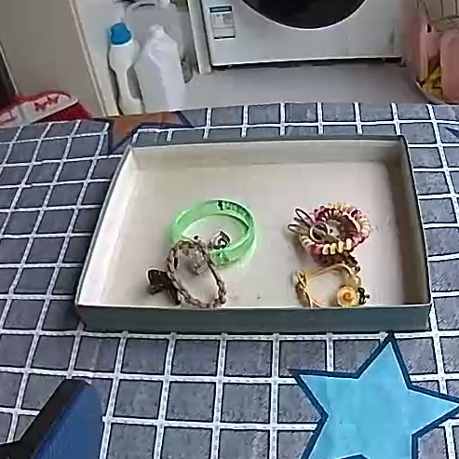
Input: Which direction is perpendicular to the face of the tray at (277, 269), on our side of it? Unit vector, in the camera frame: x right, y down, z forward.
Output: [-0.14, -0.67, -0.72]
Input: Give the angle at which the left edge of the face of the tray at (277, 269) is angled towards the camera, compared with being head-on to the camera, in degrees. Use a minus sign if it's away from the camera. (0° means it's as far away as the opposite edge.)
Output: -6
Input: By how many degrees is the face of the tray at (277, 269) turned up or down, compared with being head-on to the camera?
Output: 39 degrees up
